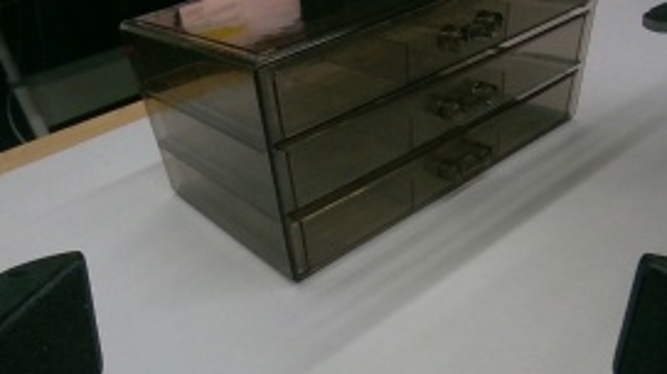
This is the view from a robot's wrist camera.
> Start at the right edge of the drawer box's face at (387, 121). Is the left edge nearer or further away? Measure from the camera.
Nearer.
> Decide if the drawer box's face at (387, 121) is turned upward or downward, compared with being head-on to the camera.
Down.
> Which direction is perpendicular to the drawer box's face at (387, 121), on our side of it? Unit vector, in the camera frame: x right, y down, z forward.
(0.63, 0.29, -0.72)
